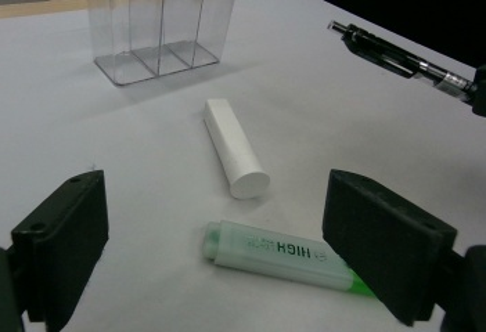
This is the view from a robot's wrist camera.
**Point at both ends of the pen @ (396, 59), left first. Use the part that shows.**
(328, 26) and (478, 97)

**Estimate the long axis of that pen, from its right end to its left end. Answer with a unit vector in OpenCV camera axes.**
(-0.88, -0.48, -0.06)

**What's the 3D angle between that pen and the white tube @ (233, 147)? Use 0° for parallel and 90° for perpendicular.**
56°

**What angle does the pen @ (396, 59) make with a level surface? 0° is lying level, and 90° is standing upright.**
9°

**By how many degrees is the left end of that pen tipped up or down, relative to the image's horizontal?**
up by 25°

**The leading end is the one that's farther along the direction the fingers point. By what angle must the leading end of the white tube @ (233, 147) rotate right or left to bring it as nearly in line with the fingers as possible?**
turn it right by 13°

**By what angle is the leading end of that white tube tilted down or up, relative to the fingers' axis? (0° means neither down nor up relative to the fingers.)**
up by 29°

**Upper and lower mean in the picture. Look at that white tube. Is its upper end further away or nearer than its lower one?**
further away

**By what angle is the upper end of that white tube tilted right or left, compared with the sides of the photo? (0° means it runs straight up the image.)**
left by 23°

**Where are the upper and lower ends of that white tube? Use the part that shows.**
(212, 98) and (253, 197)

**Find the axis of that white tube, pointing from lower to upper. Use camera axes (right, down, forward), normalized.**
(-0.30, -0.71, 0.64)

